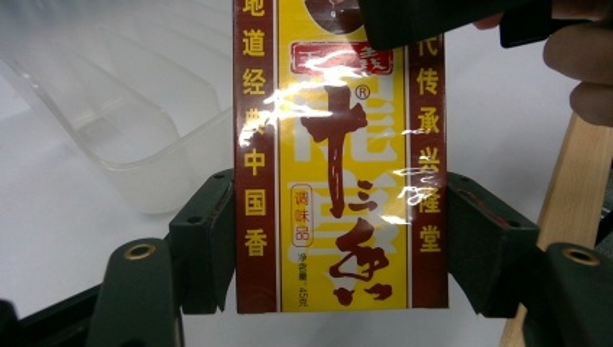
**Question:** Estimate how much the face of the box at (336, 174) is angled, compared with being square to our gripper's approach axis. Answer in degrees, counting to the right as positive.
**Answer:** 1

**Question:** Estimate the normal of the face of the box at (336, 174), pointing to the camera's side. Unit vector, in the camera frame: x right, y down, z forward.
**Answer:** [0.02, 0.03, -1.00]

